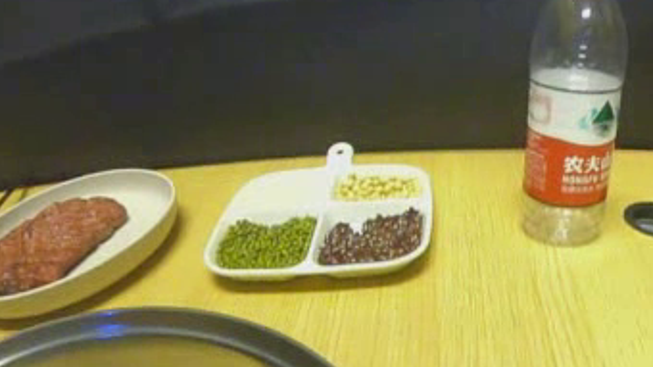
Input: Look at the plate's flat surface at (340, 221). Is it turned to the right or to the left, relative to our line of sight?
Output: Left
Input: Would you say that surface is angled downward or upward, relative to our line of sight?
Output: Up
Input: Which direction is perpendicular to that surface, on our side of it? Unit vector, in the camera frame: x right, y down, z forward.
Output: x=-0.17, y=-0.88, z=-0.44
